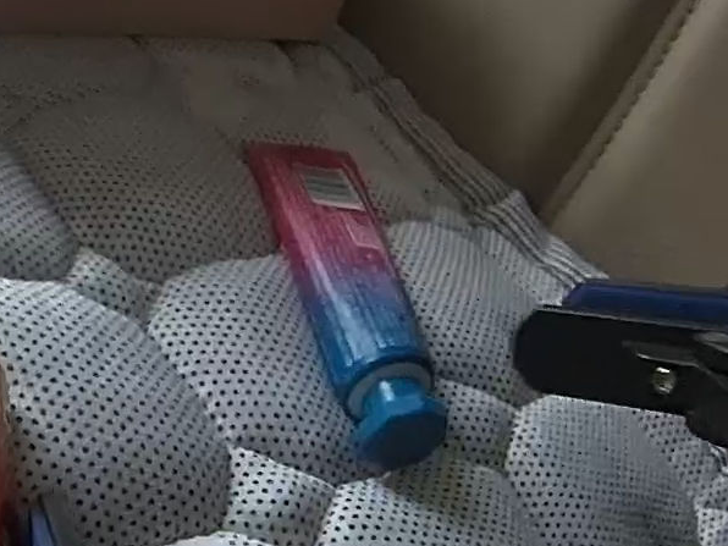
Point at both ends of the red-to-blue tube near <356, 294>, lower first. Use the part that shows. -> <411, 464> and <292, 127>
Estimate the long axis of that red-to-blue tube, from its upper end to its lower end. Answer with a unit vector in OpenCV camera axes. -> [0.26, 0.67, -0.70]
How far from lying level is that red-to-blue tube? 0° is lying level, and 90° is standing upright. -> 3 degrees.
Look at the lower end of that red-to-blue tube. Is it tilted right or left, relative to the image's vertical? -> Right.
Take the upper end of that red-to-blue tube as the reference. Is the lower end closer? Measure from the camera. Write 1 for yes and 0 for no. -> 1
